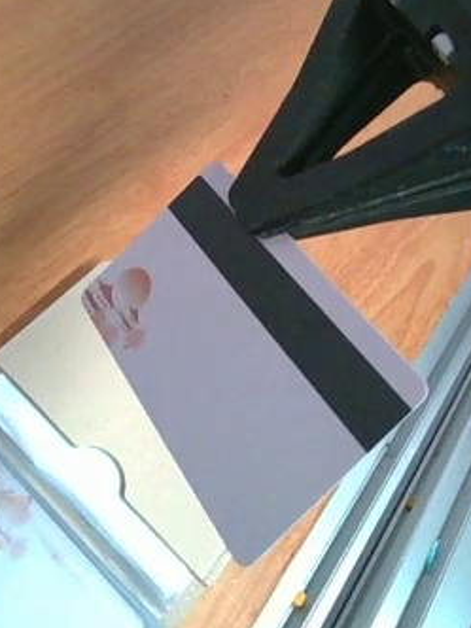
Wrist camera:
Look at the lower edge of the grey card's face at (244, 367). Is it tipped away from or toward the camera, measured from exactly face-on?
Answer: Toward
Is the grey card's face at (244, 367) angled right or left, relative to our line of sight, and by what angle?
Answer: 30° left
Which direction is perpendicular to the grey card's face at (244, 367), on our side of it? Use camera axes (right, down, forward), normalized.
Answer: (-0.51, -0.18, -0.84)
